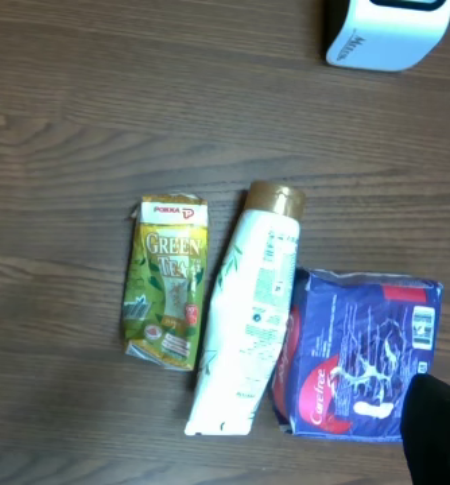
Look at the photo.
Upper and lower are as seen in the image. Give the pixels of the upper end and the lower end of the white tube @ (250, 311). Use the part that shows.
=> (276, 184) and (222, 446)
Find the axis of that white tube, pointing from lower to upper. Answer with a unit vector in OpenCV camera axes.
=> [0.20, -0.97, 0.11]
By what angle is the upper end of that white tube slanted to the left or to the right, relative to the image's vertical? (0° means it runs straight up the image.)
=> 12 degrees to the right
